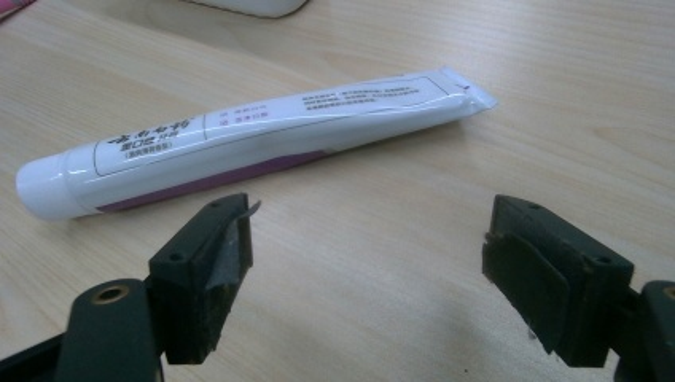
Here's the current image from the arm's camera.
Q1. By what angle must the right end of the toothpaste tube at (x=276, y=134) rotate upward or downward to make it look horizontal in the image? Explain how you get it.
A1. Ends: right (x=493, y=84); left (x=18, y=194)
Result: Turn it 13° down

